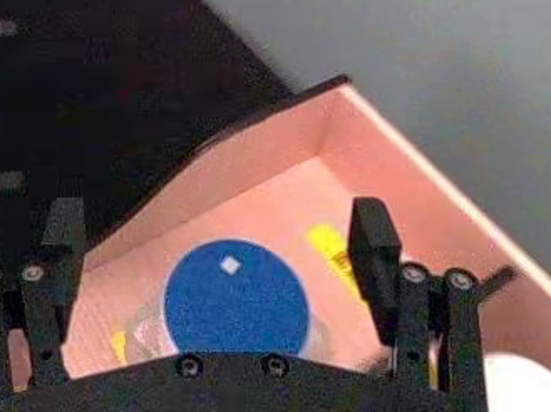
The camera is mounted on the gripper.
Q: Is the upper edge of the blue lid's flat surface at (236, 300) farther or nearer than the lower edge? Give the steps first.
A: Normal (right, down, forward): (0.15, -0.54, -0.83)
Result: farther
